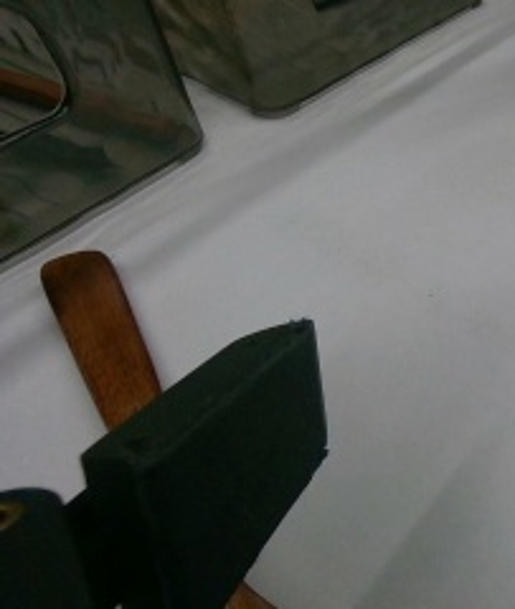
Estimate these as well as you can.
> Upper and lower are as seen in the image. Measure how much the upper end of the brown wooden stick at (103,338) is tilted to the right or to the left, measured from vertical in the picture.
23 degrees to the left
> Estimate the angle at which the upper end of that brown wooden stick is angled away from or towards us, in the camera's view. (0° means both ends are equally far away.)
44 degrees away from us
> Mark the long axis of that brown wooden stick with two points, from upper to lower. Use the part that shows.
(68,253) and (137,419)
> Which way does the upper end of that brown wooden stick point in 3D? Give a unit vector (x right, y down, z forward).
(-0.36, -0.66, 0.66)
